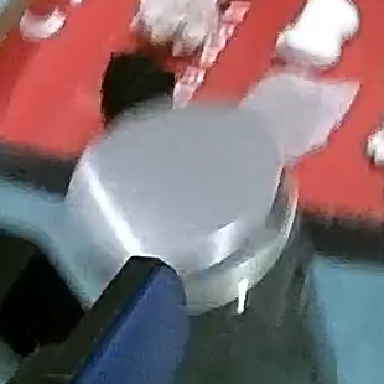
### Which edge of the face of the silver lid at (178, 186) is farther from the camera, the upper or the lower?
Upper

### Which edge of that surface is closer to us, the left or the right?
Right

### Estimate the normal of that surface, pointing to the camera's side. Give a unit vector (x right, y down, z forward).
[-0.26, -0.68, -0.69]

